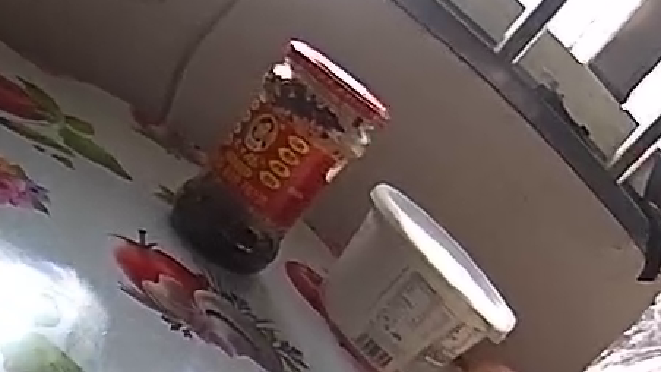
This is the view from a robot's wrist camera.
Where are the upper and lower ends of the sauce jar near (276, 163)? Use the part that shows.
(348, 73) and (202, 254)
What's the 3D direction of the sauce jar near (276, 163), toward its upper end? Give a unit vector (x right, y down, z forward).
x=0.64, y=-0.74, z=-0.19
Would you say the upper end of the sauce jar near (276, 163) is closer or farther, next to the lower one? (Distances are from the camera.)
closer
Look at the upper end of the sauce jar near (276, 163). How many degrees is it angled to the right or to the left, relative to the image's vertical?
39° right
